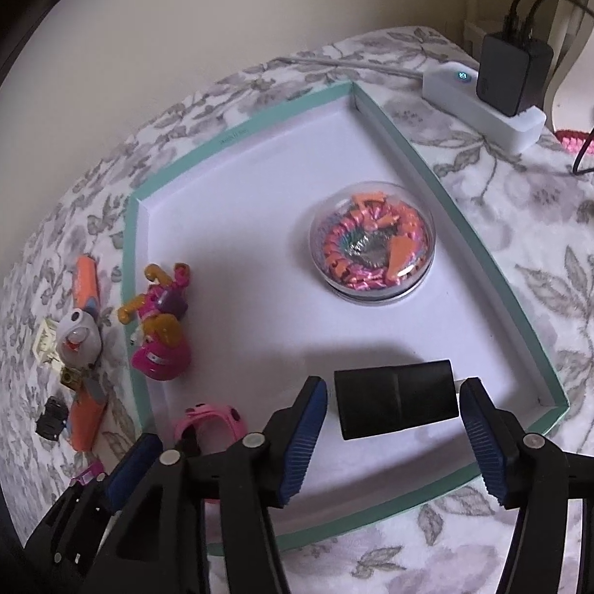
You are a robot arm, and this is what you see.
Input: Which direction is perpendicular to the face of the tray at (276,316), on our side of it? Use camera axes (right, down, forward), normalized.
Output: x=-0.32, y=-0.33, z=-0.89
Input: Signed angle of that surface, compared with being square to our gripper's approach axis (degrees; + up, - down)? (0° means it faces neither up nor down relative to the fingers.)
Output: 33
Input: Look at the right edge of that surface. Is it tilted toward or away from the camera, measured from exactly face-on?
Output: toward the camera
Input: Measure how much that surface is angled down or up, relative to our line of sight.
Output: up by 17°
